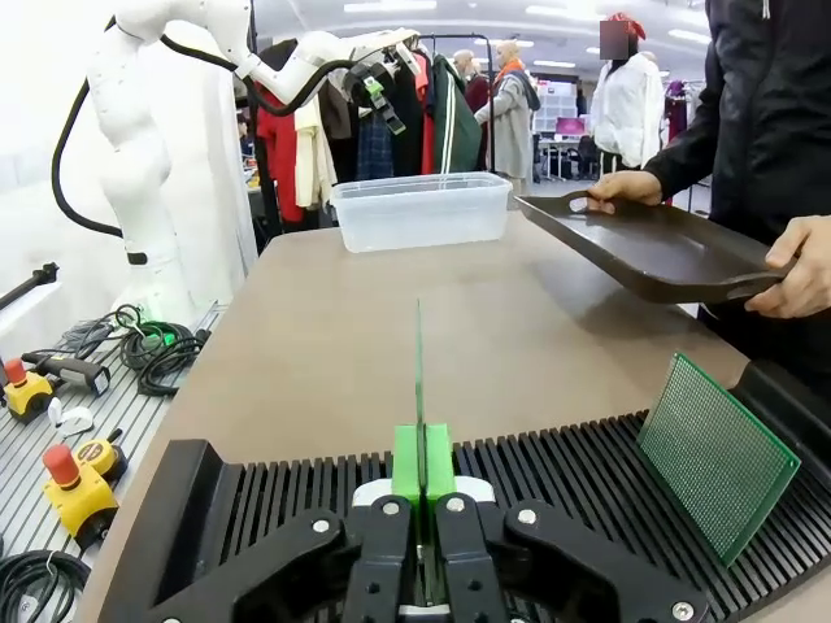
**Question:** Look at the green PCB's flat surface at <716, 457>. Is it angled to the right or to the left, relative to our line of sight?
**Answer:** to the left

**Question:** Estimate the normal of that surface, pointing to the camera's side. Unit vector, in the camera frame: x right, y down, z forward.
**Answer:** [-0.98, -0.10, -0.18]

